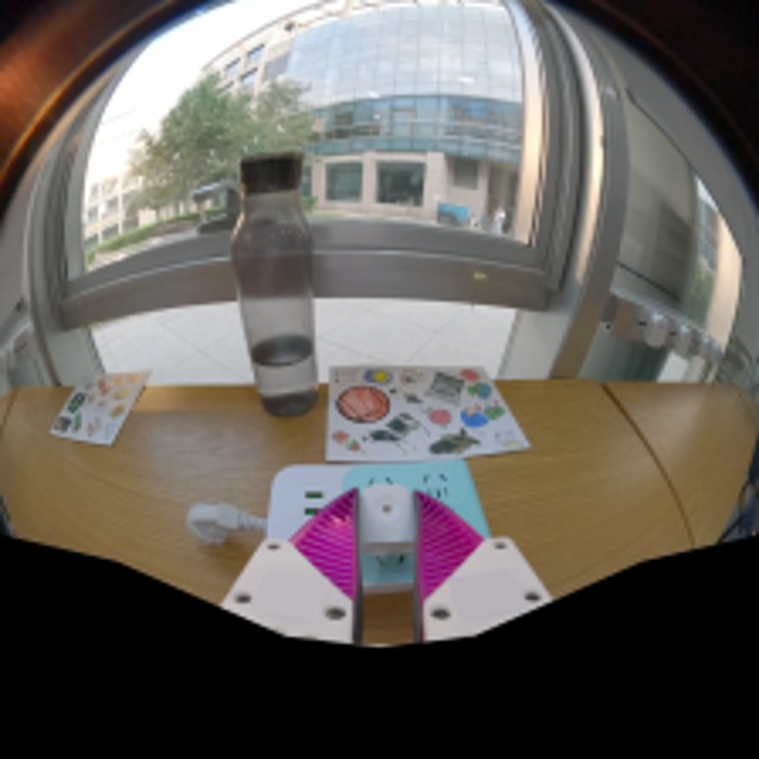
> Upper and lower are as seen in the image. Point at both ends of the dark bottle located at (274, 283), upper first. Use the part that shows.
(272, 154) and (291, 415)
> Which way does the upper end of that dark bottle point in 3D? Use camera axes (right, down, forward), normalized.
(0.04, -0.84, -0.54)
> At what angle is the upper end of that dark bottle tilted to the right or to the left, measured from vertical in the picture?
To the left by 4°.
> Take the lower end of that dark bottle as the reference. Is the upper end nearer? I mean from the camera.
Yep.
